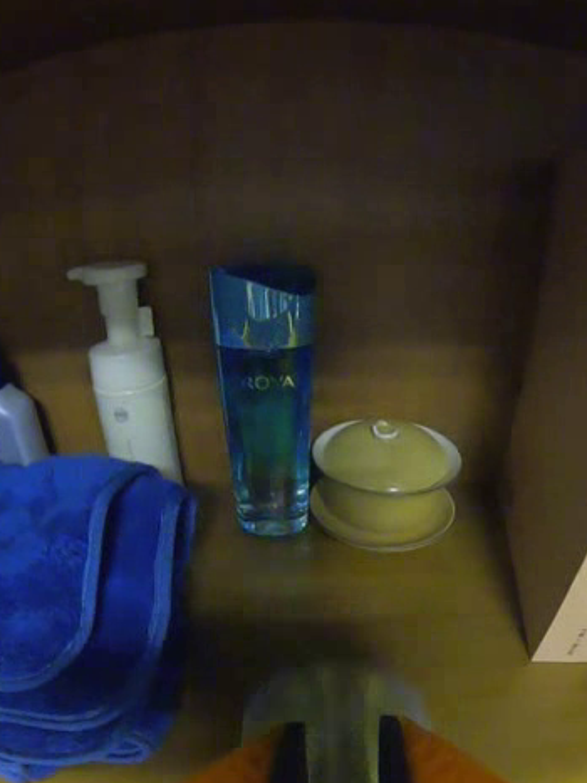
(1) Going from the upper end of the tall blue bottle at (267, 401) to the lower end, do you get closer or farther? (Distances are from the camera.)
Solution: farther
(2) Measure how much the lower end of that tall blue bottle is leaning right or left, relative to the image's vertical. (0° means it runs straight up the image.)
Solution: 2 degrees right
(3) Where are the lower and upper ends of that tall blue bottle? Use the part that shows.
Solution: (274, 537) and (264, 265)
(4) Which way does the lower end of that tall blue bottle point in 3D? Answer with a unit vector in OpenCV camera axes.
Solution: [0.00, 0.88, 0.47]
